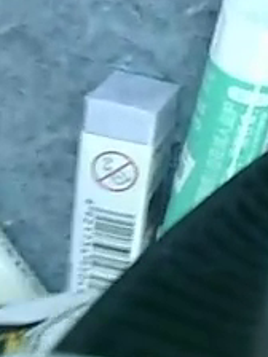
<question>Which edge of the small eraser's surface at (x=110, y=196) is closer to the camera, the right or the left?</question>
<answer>right</answer>
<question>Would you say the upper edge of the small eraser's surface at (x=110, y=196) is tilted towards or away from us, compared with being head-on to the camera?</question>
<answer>towards</answer>
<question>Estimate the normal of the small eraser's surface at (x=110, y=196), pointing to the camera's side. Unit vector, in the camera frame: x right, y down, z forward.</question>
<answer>x=-0.33, y=0.50, z=-0.80</answer>
